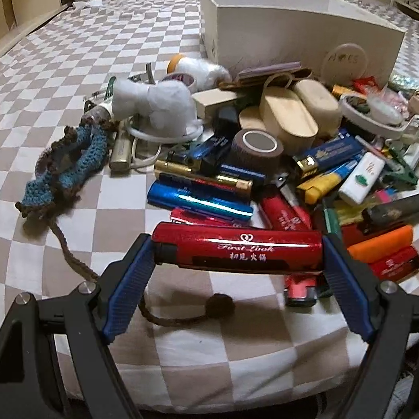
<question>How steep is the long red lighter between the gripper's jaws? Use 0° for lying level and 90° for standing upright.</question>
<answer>4°</answer>
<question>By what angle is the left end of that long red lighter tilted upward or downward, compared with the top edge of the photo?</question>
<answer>4° up</answer>
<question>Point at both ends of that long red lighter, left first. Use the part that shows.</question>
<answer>x=151, y=240 and x=324, y=254</answer>
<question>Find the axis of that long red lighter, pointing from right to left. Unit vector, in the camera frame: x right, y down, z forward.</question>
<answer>(-0.99, -0.08, 0.15)</answer>
